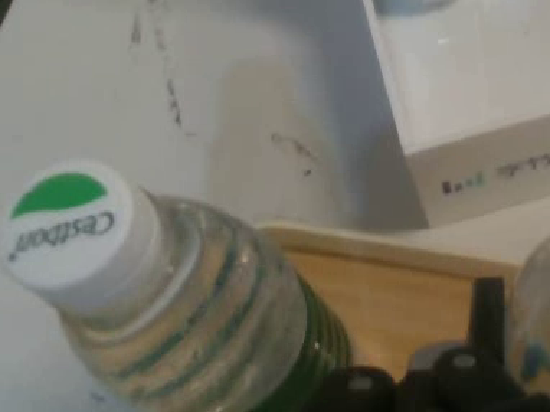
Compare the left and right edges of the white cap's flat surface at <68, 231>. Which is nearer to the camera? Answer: the right edge
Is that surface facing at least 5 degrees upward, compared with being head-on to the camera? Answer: yes
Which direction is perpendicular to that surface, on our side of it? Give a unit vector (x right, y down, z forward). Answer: [-0.27, -0.38, -0.88]
